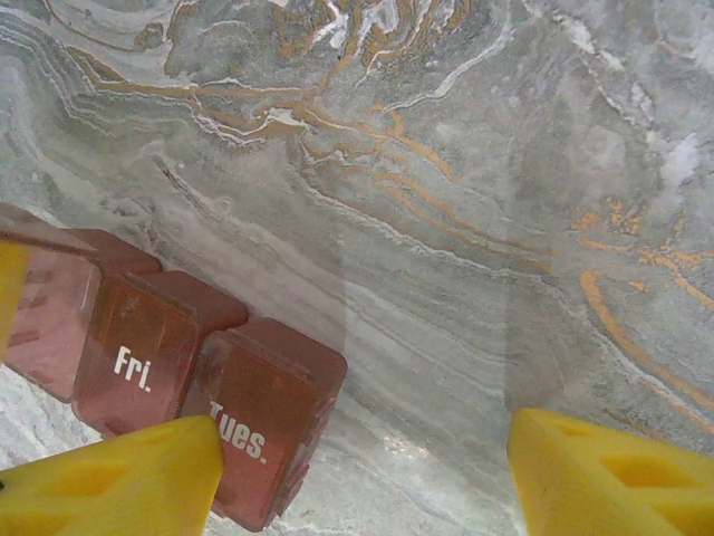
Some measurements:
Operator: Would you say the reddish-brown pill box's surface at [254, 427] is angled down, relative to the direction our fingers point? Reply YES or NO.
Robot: NO
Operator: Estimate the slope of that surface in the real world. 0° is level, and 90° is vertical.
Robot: 4 degrees.
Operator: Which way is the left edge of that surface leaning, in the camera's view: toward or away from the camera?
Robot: Away.
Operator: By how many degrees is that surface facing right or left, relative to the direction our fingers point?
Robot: Left by 14 degrees.
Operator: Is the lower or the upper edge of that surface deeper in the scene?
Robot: Lower.
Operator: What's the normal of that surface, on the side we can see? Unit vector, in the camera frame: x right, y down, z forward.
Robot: [-0.23, 0.11, -0.97]
